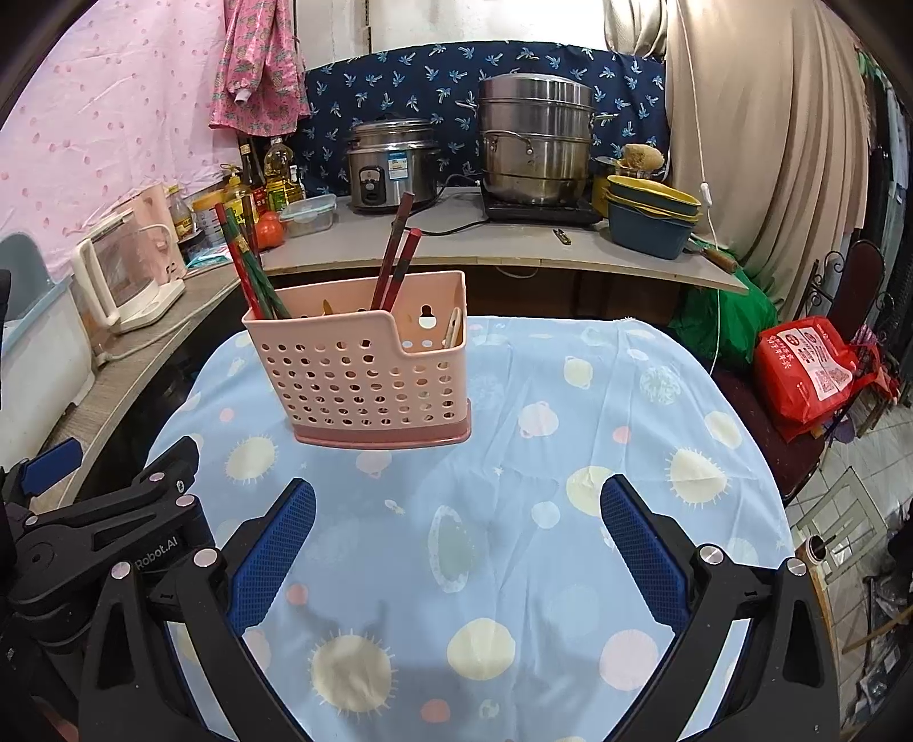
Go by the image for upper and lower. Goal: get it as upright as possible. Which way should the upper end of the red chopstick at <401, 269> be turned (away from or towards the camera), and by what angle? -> turn it away from the camera by 22 degrees
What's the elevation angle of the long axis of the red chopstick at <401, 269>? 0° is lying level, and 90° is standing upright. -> 59 degrees
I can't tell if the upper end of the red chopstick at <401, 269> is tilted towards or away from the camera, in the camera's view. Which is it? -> towards the camera
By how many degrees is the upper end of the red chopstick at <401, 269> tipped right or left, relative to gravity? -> right by 23 degrees
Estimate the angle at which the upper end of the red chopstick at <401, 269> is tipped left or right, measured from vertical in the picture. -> right by 21 degrees
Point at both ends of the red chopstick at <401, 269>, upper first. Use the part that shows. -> <417, 228> and <385, 310>
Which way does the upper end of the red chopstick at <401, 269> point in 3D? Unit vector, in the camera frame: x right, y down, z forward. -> x=0.38, y=-0.48, z=-0.79
